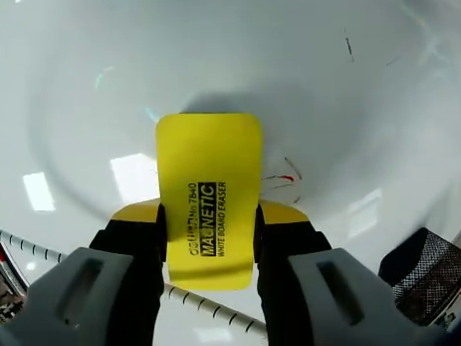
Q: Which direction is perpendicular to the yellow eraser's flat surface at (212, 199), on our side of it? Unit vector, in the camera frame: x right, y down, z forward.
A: x=0.07, y=0.26, z=-0.96
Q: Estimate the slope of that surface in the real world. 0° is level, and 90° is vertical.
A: 2 degrees
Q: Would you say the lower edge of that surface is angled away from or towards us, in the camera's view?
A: Away from us
